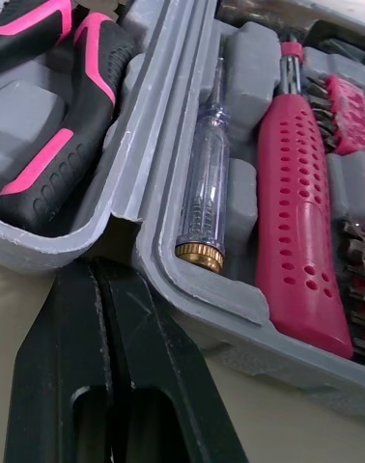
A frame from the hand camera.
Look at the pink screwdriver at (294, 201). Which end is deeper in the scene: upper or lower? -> the upper end
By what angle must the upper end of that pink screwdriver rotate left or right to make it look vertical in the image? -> turn it right by 4°
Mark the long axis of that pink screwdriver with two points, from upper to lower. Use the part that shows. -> (282, 43) and (304, 355)
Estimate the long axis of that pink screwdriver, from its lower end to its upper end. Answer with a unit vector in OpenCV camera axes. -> (0.11, -0.77, 0.63)
